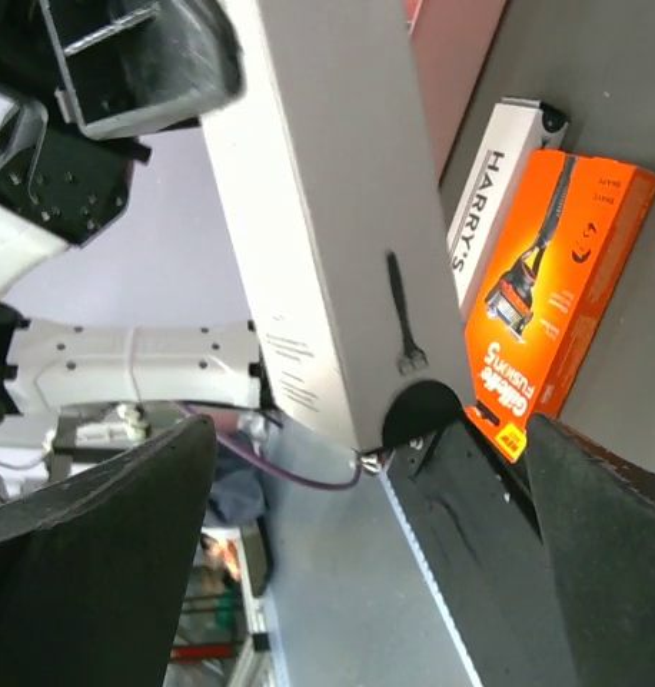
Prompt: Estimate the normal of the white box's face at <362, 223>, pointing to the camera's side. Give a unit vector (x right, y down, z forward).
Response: (0.33, 0.13, -0.93)

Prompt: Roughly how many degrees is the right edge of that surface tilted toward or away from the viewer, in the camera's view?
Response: Away from the viewer by 23 degrees.

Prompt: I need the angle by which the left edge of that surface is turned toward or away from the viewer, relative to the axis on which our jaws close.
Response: Toward the viewer by 24 degrees.

